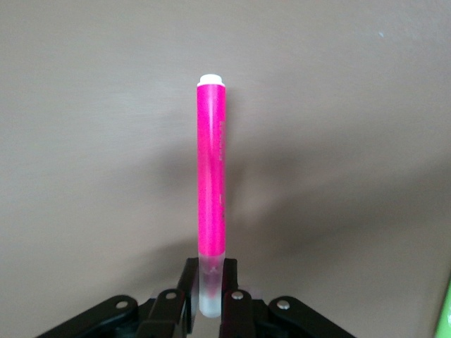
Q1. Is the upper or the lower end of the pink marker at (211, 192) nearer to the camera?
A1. upper

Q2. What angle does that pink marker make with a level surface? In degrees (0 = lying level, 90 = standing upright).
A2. 1°

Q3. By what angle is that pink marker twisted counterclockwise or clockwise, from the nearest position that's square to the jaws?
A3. clockwise by 2°

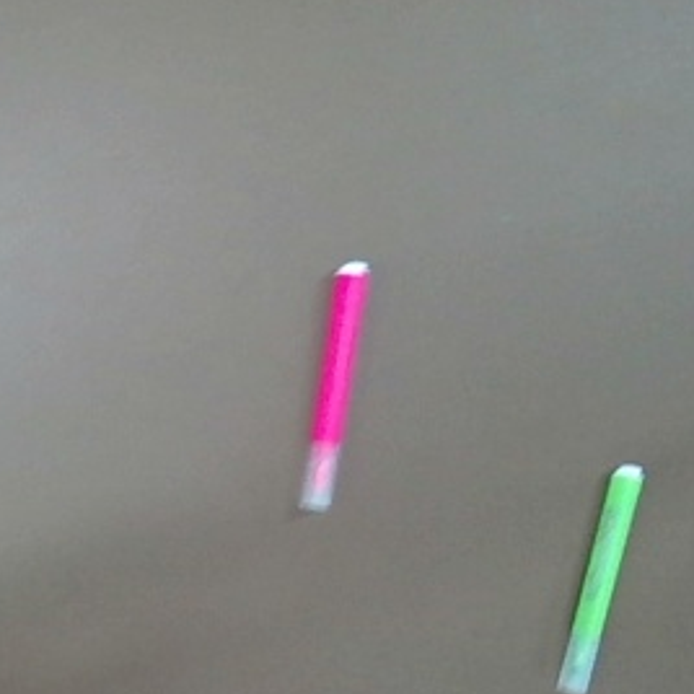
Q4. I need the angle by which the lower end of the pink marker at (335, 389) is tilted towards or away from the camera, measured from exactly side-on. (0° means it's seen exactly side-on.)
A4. towards by 1°

